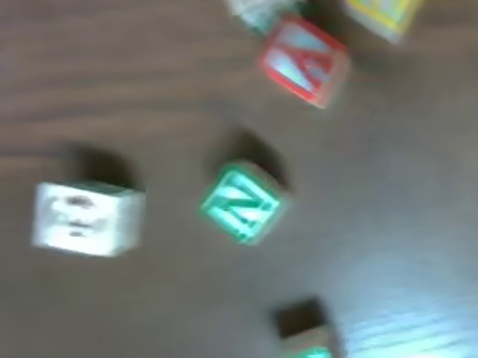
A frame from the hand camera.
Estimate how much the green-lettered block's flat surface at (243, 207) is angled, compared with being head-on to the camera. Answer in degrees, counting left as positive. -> 14
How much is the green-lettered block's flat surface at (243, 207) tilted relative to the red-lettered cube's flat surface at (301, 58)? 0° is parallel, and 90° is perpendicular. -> 3°
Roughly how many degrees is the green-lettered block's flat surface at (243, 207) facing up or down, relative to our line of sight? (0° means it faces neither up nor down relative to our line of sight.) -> Down by 7°
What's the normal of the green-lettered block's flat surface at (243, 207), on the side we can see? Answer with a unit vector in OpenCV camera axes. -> [-0.26, 0.07, -0.96]
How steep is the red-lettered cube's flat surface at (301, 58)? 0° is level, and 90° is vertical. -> 3°
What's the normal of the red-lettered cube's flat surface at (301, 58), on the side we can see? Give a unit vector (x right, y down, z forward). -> [-0.25, 0.13, -0.96]
